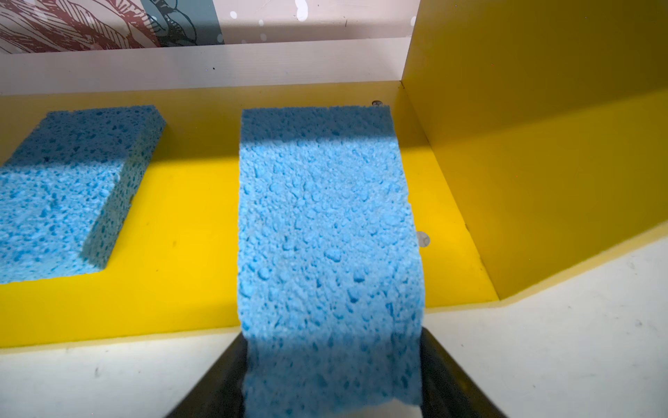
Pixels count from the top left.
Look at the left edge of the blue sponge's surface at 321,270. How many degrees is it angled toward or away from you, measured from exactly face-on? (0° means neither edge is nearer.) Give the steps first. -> Normal (right, down, forward): [0.06, -0.32, -0.95]
Result: 0°
